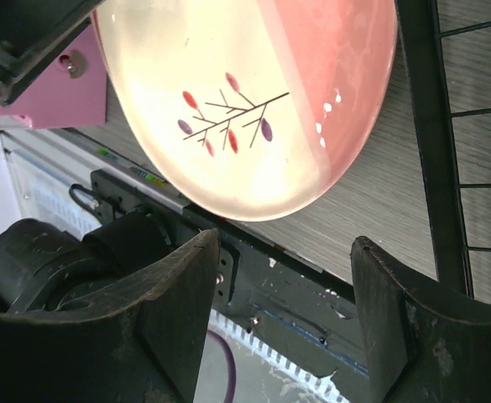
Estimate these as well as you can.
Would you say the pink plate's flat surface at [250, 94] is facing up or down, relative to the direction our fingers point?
Up.
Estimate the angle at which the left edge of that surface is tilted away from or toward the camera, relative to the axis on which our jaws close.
35 degrees away.
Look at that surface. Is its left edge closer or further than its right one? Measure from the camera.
Further.
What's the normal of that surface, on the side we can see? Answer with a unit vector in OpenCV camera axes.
(-0.66, 0.32, -0.68)
